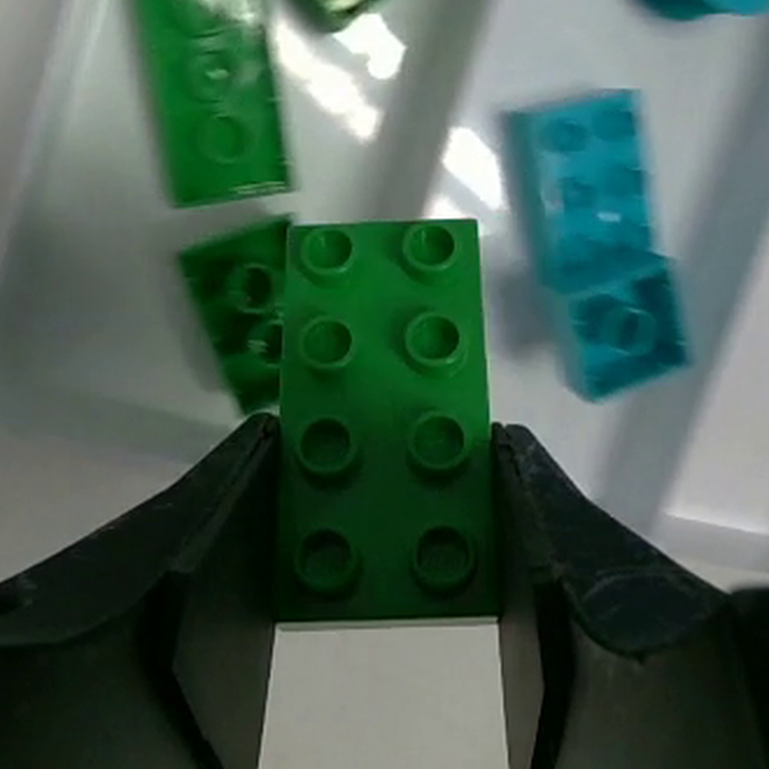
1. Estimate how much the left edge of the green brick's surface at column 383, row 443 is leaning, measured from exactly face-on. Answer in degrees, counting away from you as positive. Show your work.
Normal (right, down, forward): [-0.02, -0.32, -0.95]
Result: 1
